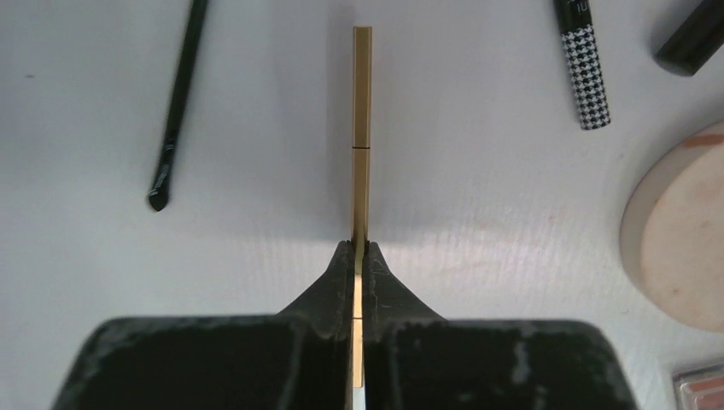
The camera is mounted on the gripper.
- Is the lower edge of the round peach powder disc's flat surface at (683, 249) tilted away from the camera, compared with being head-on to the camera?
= yes
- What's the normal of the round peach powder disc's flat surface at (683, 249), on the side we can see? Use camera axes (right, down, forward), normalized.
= [-0.06, 0.36, -0.93]
